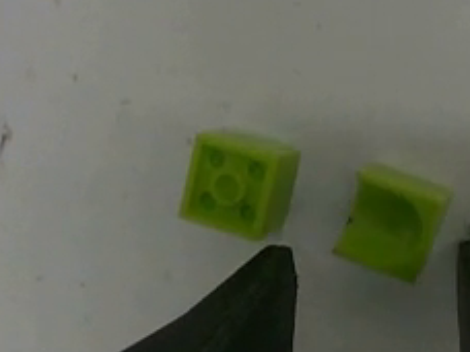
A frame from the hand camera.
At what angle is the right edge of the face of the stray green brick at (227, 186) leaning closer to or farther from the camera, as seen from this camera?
26 degrees closer
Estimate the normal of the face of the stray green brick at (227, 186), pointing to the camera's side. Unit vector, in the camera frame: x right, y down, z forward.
(-0.43, 0.07, -0.90)
